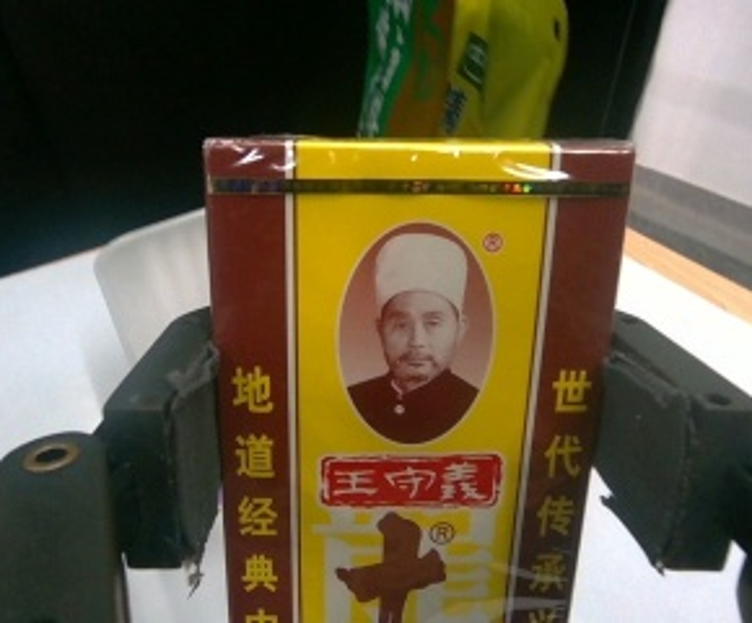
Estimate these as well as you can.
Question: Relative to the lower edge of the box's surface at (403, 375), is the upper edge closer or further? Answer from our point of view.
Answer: Closer.

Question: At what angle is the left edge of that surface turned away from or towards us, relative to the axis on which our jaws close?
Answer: 0°.

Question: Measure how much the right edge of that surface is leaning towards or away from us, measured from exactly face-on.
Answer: 6° away from us.

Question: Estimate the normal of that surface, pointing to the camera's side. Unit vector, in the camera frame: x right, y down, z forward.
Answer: [0.05, 0.24, -0.97]

